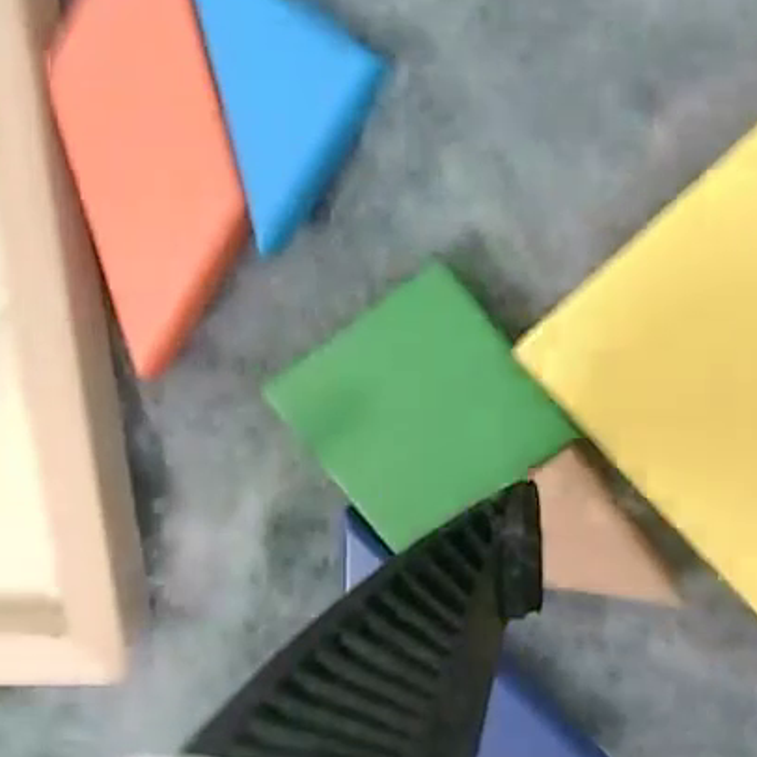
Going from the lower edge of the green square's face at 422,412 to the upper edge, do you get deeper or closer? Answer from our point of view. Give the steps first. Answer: Normal (right, down, forward): (-0.23, 0.18, -0.96)
Result: Closer.
